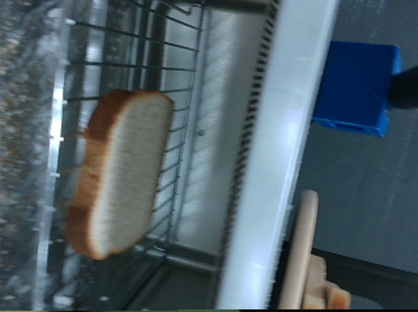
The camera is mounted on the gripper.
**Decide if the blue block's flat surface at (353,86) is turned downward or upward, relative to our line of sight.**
Upward.

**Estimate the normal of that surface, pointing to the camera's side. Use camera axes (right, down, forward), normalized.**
[-0.45, -0.07, -0.89]

